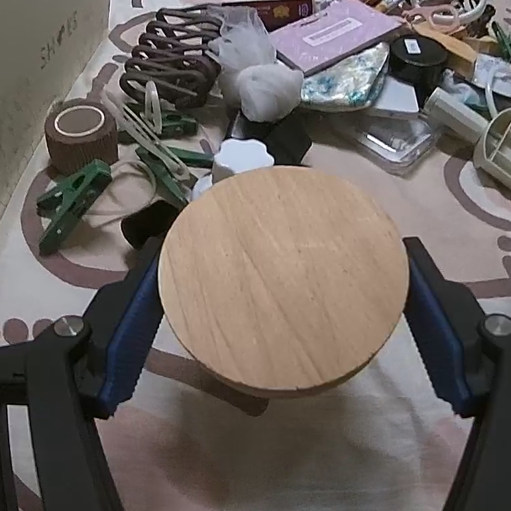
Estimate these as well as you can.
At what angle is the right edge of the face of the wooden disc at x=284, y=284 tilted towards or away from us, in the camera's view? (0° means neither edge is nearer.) 0 degrees
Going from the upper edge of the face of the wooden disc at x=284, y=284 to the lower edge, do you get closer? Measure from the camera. yes
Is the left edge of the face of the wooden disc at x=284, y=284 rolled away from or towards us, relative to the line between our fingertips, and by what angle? away from us by 1 degree
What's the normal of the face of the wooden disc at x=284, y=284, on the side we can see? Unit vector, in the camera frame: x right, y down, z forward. (-0.06, -0.48, -0.88)
